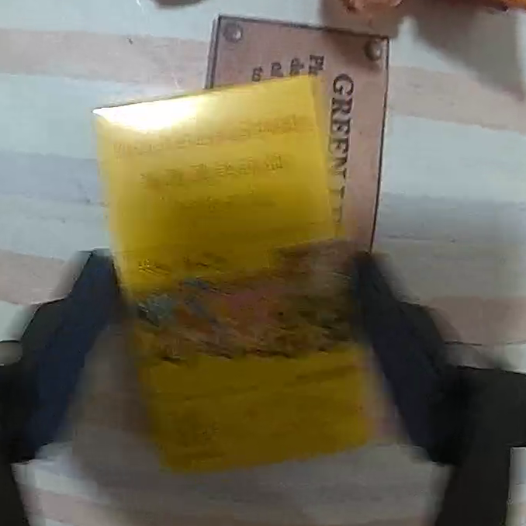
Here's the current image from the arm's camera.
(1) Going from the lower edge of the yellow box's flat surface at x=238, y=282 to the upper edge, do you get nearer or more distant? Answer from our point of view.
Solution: Nearer.
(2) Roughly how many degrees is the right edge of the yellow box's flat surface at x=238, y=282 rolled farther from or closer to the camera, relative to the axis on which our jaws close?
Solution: 0 deg.
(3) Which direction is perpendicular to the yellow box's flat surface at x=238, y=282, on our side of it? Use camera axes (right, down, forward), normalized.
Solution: [0.08, 0.18, -0.98]
